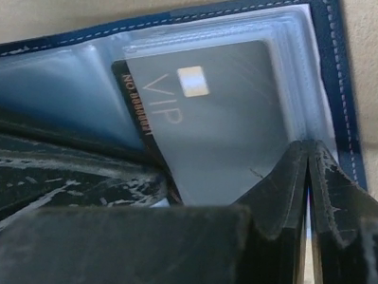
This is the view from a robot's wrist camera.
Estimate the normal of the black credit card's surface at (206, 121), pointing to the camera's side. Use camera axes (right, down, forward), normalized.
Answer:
(-0.31, 0.53, -0.79)
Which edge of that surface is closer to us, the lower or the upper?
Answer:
the upper edge
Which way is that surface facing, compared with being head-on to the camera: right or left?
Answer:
left
